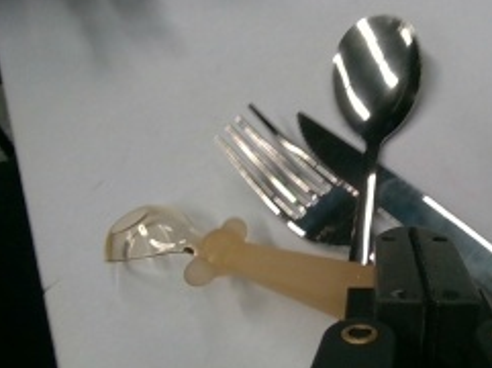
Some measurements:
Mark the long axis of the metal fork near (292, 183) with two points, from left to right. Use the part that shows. (224, 127) and (355, 235)
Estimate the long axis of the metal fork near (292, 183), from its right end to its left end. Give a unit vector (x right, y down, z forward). [-0.53, -0.49, 0.69]
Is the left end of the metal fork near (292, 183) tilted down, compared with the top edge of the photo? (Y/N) N
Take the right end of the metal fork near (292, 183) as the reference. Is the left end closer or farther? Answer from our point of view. farther
